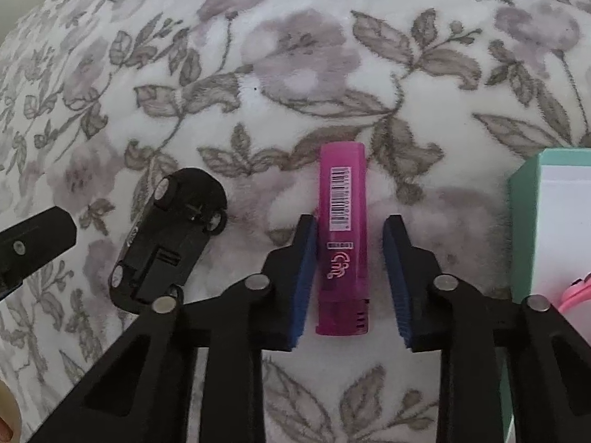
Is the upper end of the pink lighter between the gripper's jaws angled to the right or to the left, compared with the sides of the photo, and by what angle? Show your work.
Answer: Ends: upper column 340, row 142; lower column 344, row 335
Result: 1° left
